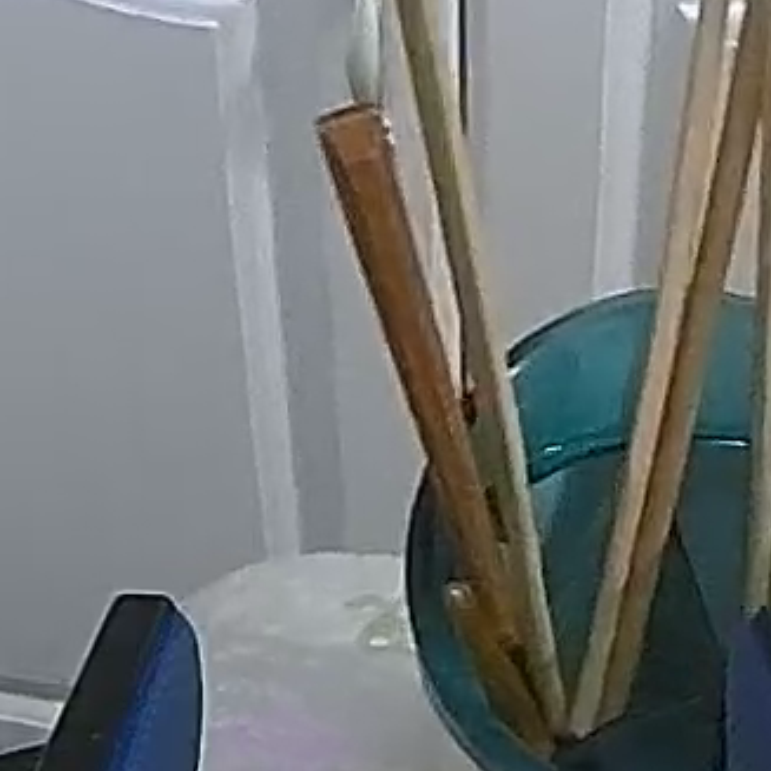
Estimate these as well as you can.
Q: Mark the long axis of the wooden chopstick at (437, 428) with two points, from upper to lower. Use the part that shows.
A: (349, 105) and (528, 750)
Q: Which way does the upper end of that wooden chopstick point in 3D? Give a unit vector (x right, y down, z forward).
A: [-0.24, -0.84, -0.48]
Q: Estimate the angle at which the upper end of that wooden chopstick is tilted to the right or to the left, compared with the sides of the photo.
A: Left by 15 deg
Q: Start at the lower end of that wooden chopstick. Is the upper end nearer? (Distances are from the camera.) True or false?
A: True
